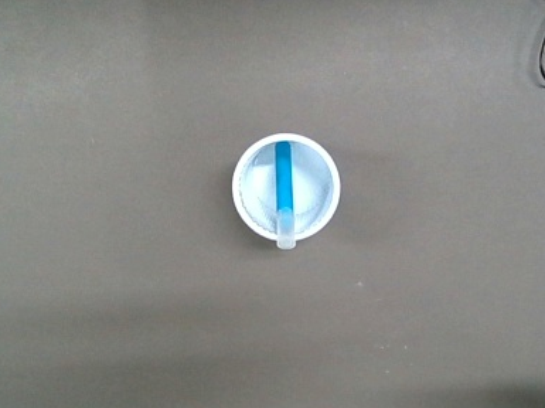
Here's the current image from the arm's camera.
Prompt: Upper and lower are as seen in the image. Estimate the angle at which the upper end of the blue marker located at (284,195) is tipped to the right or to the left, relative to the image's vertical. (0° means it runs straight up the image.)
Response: To the left by 2°.

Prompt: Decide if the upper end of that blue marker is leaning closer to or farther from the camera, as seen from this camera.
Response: Farther from the camera.

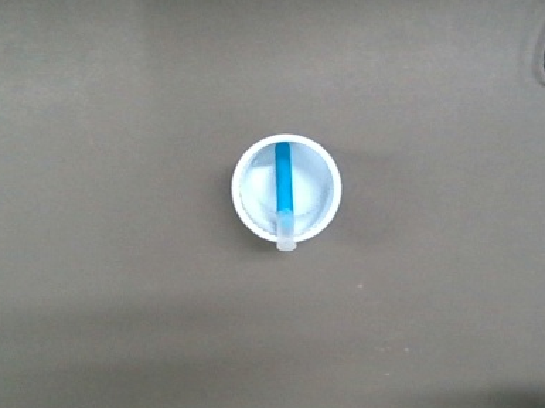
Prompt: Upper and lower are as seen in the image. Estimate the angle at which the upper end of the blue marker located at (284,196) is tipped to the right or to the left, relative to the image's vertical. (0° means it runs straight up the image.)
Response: To the left by 2°.

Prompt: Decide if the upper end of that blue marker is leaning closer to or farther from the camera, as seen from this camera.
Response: Farther from the camera.

